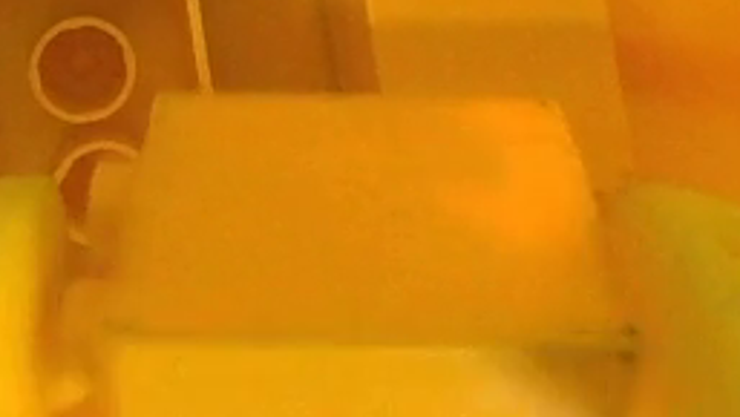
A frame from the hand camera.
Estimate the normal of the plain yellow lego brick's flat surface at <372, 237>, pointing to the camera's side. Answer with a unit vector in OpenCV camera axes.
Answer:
x=0.09, y=-0.74, z=-0.66
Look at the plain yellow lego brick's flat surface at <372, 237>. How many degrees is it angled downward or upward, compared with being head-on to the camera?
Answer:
Up by 47 degrees.
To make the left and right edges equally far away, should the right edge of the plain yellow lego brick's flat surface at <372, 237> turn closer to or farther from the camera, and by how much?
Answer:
Turn it closer to the camera by 8 degrees.
